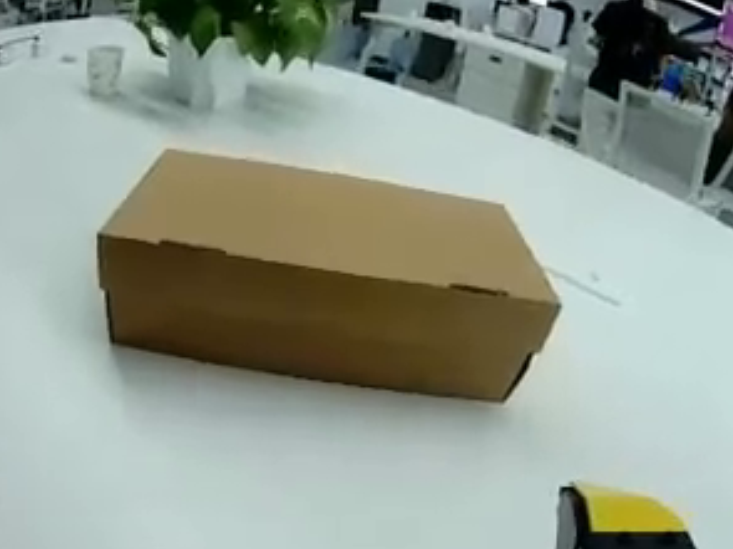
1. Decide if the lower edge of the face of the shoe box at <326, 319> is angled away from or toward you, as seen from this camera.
Away
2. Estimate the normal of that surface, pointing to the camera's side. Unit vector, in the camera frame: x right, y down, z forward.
x=0.04, y=0.57, z=-0.82
